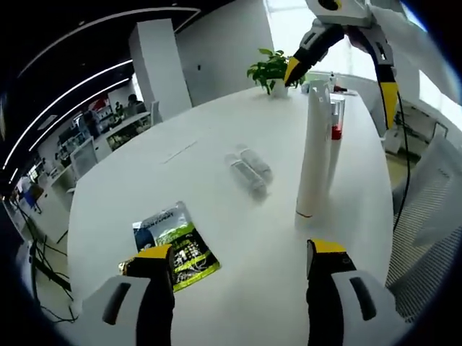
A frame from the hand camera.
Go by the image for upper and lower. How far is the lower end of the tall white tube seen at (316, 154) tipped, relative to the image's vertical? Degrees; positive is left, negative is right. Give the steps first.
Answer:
Ends: lower (302, 227); upper (318, 80)
Result: 6
